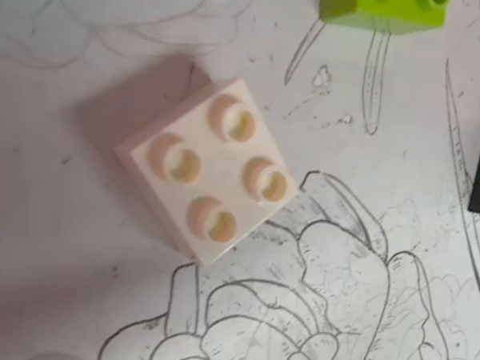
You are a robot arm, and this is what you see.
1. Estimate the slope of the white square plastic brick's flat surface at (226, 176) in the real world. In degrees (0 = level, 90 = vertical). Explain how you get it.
Normal (right, down, forward): (0.31, 0.07, -0.95)
Up: (0.37, 0.08, -0.92)
Result: 4 degrees
